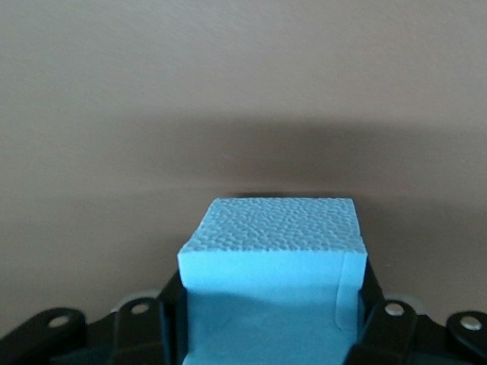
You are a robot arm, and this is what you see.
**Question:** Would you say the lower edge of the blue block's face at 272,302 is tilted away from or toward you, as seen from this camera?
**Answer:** Away

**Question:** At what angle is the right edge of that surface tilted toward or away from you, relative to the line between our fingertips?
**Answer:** 2 degrees away

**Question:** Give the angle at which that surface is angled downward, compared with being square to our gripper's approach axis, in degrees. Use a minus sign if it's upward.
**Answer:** 8

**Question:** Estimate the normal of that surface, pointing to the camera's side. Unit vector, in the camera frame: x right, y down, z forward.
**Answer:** x=-0.10, y=0.37, z=-0.92

